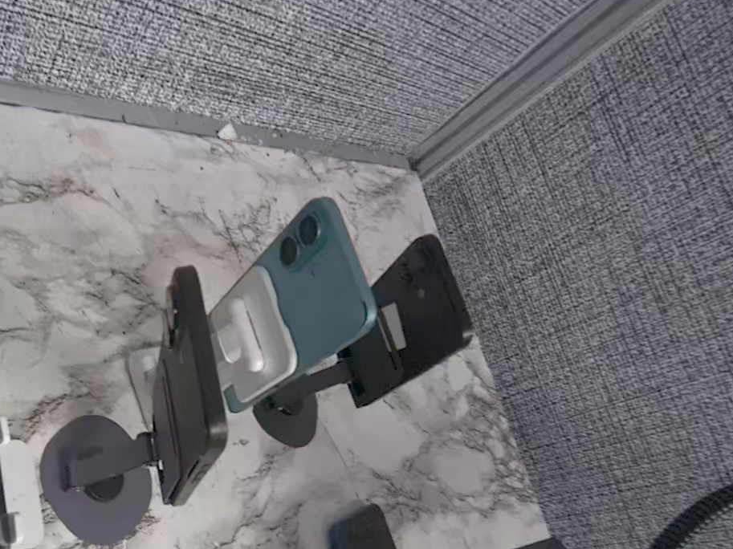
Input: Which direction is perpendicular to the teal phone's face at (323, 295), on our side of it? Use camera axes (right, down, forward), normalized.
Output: [-0.65, 0.12, -0.75]
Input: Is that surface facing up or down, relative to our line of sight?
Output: down
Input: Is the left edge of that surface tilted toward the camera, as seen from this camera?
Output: no
